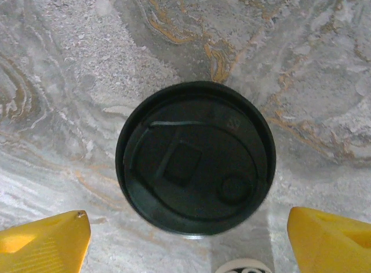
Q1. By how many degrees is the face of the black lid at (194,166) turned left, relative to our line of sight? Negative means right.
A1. -4

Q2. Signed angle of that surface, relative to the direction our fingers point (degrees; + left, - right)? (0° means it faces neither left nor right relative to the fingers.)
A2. -2

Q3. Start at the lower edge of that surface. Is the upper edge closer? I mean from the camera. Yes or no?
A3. Yes.

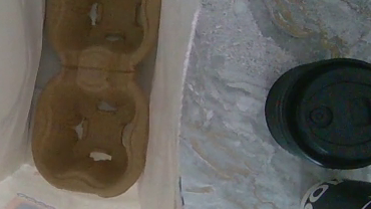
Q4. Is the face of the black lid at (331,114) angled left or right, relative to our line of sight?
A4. Right.

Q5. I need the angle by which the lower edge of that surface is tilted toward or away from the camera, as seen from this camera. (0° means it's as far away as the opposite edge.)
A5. 1 degree toward the camera.

